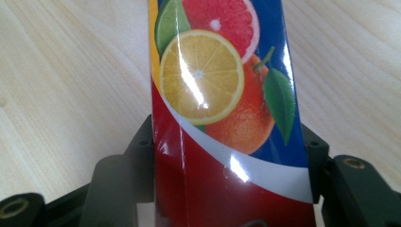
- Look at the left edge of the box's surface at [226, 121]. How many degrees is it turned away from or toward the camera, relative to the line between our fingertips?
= 2 deg away
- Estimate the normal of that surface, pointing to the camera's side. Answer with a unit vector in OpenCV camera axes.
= x=-0.03, y=-0.13, z=-0.99
